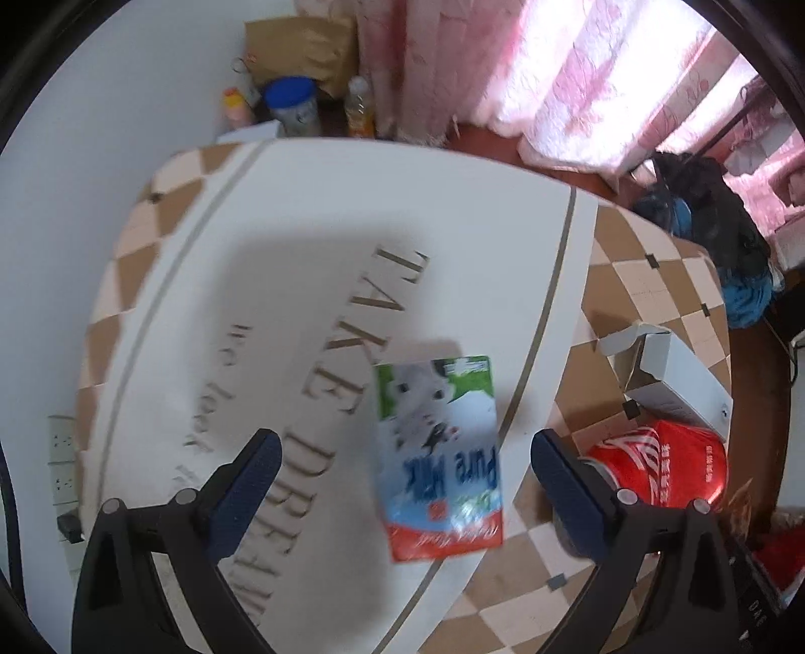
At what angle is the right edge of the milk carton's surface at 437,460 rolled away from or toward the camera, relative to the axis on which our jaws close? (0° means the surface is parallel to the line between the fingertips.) away from the camera by 1 degree
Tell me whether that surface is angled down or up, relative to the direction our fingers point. up
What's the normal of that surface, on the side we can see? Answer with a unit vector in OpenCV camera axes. (0.02, -0.23, -0.97)
